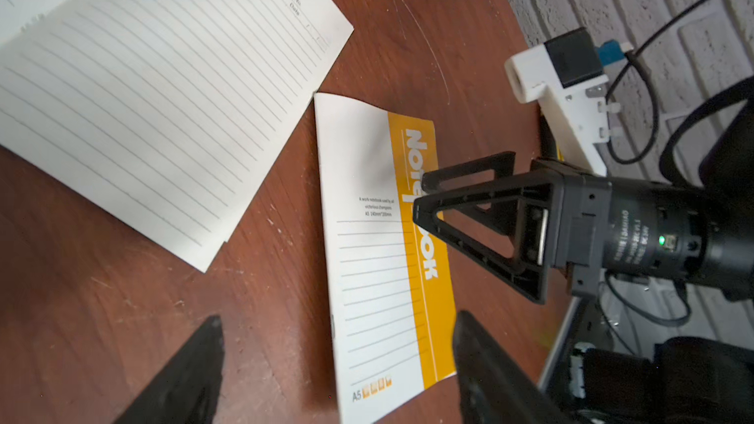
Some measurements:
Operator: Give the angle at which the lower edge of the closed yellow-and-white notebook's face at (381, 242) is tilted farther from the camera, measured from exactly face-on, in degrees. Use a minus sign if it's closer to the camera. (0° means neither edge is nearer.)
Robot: -4
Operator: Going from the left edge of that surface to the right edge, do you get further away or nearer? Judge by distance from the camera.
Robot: further away
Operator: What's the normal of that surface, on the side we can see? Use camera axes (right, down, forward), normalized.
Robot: (0.67, -0.11, -0.74)
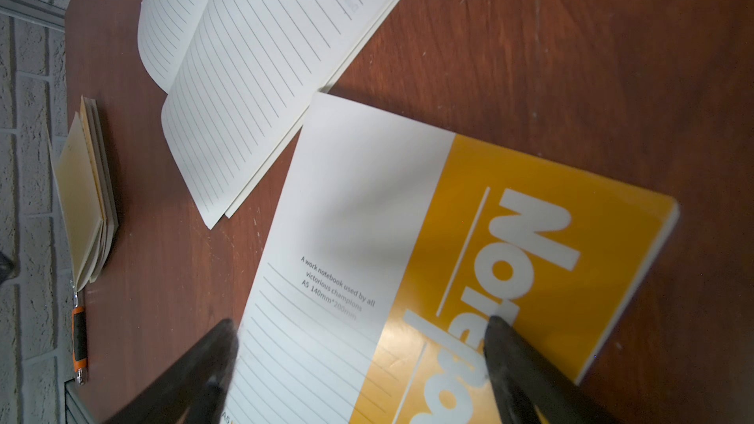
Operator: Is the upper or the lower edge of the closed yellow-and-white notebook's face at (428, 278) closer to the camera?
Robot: upper
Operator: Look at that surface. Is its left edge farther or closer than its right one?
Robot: farther
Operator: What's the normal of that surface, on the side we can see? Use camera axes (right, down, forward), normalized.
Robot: (-0.51, 0.09, -0.86)
